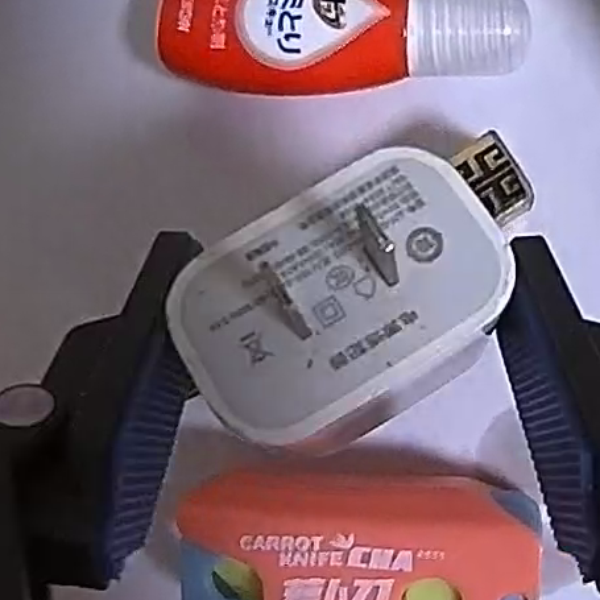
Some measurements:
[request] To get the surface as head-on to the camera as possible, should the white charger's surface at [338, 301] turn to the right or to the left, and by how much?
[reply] 0 degrees
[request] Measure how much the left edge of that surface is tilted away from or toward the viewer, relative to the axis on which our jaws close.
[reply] 0 degrees
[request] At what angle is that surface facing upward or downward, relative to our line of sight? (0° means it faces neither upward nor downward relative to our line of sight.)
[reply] Up by 6 degrees
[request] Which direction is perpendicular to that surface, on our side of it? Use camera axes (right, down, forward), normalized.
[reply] [-0.04, -0.11, -0.99]
